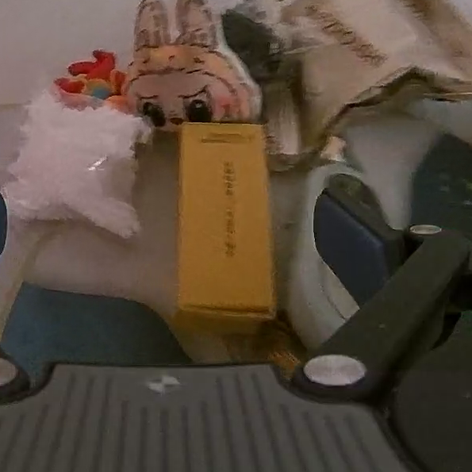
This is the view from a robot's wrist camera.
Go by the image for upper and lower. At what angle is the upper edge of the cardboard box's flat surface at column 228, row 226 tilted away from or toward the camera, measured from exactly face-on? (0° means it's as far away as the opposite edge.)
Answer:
Away by 24°
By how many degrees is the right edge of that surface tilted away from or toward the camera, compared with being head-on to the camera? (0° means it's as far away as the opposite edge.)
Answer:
Away by 7°
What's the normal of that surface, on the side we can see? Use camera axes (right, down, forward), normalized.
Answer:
(0.12, -0.40, -0.91)
